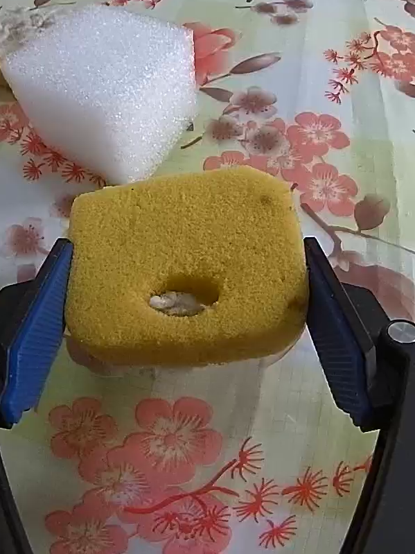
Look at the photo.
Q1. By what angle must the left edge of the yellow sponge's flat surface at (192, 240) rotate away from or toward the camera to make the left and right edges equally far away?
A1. turn it toward the camera by 5 deg

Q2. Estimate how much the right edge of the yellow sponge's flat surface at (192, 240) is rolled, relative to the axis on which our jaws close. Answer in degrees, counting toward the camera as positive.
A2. 5

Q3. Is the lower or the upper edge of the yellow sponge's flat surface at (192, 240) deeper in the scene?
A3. upper

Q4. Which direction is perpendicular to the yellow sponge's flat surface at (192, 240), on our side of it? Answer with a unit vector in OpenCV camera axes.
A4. x=-0.05, y=-0.38, z=-0.92

